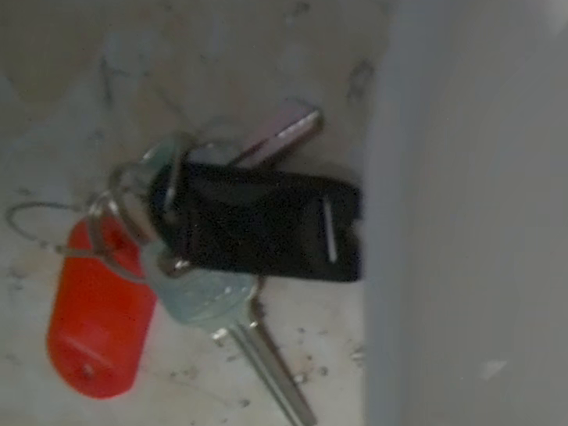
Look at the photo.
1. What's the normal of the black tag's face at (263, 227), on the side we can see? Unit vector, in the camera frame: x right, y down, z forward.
[-0.60, 0.07, -0.80]
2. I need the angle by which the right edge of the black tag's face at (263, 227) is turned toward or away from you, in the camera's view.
38 degrees toward me
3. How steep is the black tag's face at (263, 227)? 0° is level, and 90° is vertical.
11 degrees
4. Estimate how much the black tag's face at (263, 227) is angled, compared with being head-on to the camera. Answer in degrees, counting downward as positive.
7
